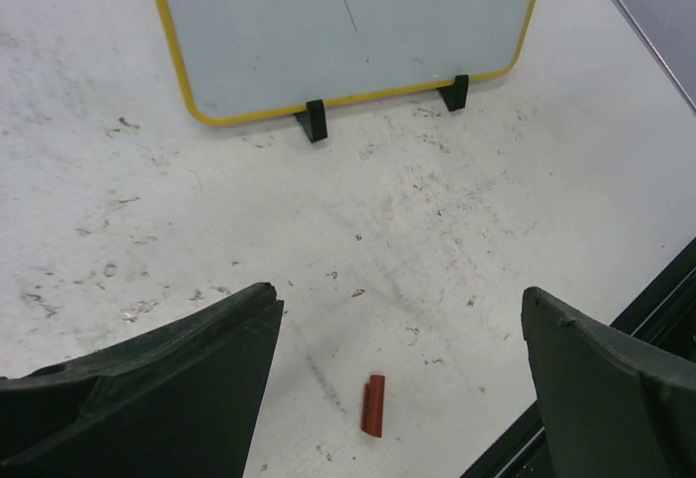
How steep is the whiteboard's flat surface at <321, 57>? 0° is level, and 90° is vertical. 62°
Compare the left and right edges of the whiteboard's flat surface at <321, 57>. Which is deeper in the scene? right
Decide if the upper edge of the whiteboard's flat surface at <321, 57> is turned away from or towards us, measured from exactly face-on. towards
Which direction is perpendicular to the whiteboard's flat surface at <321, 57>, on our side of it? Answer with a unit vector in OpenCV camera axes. (0.41, 0.67, -0.62)
